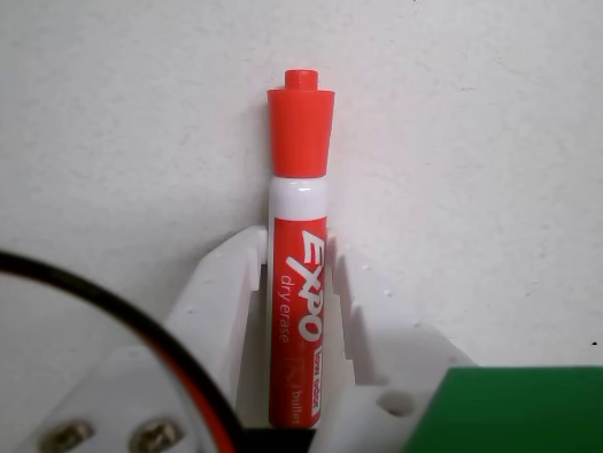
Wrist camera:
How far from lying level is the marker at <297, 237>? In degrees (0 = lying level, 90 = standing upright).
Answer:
1°
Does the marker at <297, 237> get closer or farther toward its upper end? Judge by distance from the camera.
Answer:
Closer
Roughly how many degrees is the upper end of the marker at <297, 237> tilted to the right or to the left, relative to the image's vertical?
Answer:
To the right by 1°
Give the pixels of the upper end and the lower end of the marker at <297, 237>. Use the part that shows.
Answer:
<300, 70> and <294, 427>
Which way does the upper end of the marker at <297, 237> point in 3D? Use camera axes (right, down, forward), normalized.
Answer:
[0.02, -0.96, -0.29]
